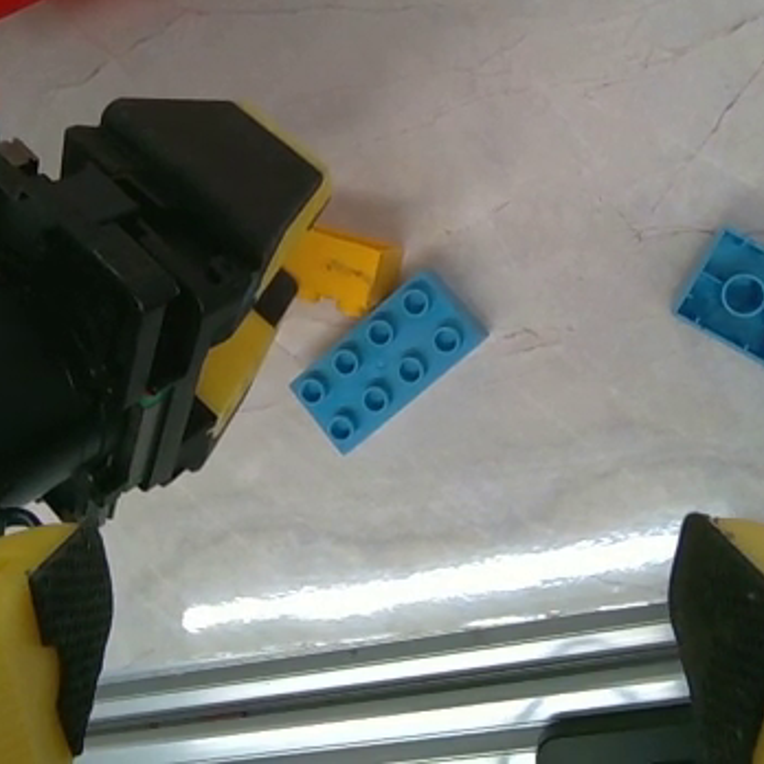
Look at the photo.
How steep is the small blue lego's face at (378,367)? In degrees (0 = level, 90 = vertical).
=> 0 degrees.
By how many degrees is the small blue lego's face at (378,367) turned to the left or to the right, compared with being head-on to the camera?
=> 15 degrees to the left.
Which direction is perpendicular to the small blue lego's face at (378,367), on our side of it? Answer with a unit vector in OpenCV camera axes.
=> x=-0.26, y=0.17, z=-0.95
